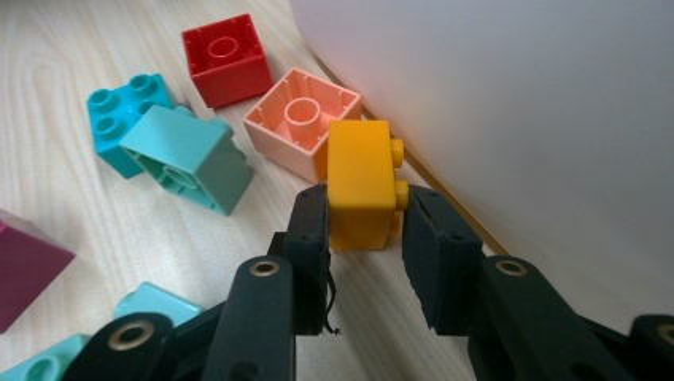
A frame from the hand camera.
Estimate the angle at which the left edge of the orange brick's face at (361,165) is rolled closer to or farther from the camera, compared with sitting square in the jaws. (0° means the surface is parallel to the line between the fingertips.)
farther by 2°
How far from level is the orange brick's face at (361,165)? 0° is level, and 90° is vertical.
2°
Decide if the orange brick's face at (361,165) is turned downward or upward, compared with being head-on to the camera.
up
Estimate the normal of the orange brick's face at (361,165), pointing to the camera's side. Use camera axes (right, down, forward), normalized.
(-0.03, -0.48, -0.88)
